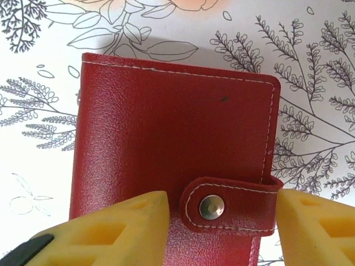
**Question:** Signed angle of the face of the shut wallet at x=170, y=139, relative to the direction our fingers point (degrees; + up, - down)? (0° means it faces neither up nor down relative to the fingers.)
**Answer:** 19

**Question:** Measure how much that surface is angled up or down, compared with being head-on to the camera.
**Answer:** 14 degrees down

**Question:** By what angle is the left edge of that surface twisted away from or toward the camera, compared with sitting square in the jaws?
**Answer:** 6 degrees toward the camera

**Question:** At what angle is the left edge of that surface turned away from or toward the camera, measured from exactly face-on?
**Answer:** 4 degrees away from the camera

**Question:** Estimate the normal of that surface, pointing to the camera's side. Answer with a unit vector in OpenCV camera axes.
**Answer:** x=-0.04, y=0.23, z=-0.97

